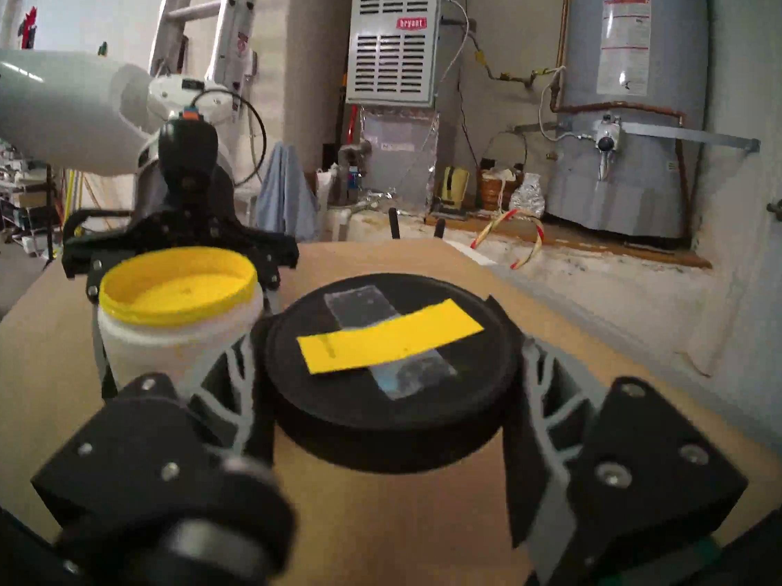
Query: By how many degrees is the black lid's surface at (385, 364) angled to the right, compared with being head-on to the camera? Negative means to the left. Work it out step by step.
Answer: Normal (right, down, forward): [-0.03, -0.82, -0.57]
Result: -3
